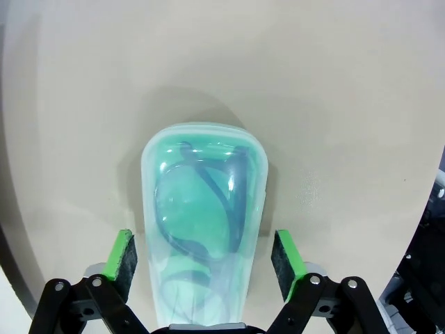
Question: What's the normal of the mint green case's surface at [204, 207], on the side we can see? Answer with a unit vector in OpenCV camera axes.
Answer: (0.05, 0.20, -0.98)

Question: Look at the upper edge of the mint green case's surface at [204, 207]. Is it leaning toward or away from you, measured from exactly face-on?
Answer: Toward

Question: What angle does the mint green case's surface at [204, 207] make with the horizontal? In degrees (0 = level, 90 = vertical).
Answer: 9°

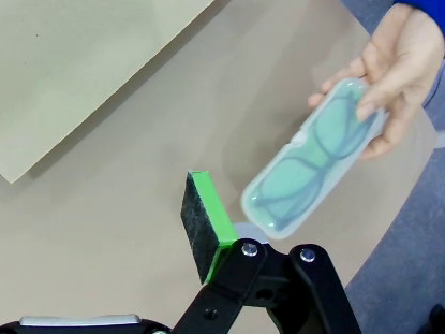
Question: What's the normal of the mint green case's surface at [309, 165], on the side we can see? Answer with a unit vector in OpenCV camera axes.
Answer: (0.01, 0.09, -1.00)

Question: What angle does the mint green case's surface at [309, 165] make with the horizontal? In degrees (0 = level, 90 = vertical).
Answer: 18°

